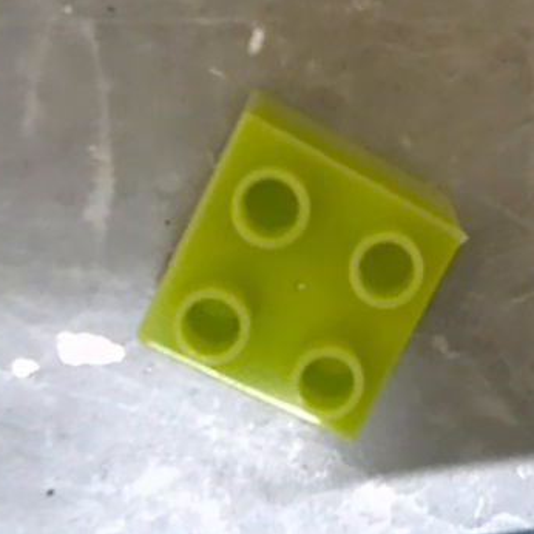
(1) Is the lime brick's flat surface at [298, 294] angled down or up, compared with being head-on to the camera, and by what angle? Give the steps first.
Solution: Normal (right, down, forward): [-0.07, 0.25, -0.97]
Result: down by 16 degrees
